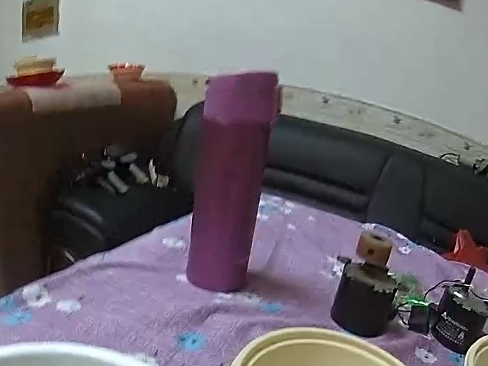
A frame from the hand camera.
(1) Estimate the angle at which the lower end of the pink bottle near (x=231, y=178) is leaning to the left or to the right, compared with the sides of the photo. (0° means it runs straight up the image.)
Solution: To the left by 8 deg.
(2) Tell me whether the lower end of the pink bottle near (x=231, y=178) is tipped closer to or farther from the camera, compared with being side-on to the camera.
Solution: Farther from the camera.
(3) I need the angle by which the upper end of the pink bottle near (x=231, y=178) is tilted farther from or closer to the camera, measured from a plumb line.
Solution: 0 deg.
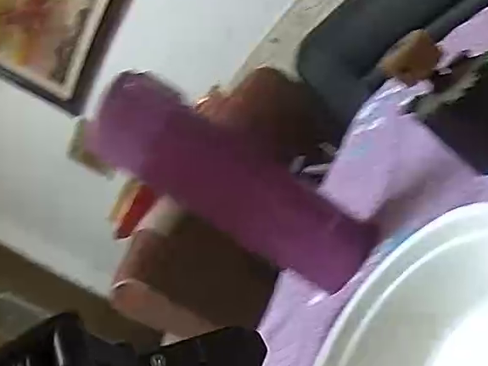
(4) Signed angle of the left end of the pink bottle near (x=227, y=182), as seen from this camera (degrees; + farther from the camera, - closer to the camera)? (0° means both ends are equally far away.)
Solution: -5
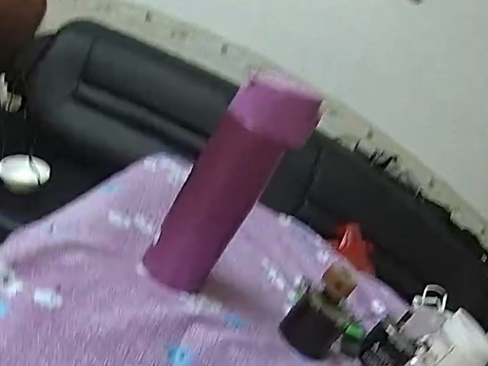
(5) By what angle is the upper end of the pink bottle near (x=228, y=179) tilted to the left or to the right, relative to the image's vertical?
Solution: To the right by 31 deg.
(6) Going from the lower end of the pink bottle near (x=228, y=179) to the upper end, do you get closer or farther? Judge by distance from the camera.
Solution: Closer.
